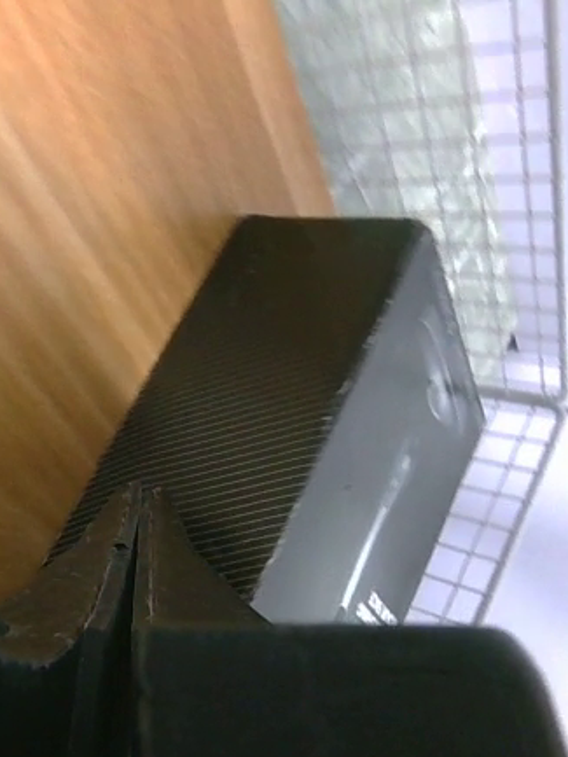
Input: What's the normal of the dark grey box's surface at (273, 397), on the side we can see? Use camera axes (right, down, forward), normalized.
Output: [-0.26, -0.52, -0.81]
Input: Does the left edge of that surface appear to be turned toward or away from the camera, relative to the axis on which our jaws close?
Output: Away.
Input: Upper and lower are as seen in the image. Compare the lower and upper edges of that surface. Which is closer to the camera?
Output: Lower.
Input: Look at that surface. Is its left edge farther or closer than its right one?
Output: Farther.
